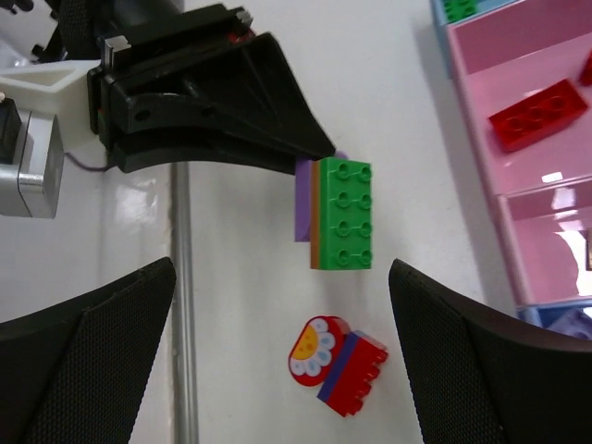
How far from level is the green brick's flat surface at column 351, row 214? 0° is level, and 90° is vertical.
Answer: 50°.
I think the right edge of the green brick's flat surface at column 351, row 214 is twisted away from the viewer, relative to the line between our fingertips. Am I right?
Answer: Yes.
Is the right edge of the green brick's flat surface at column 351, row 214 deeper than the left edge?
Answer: Yes.
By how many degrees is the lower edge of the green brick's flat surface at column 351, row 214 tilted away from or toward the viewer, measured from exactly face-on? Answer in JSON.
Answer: {"direction": "toward", "degrees": 8}
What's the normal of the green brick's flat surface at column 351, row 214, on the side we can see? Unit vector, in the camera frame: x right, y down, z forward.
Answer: (0.42, -0.10, -0.90)
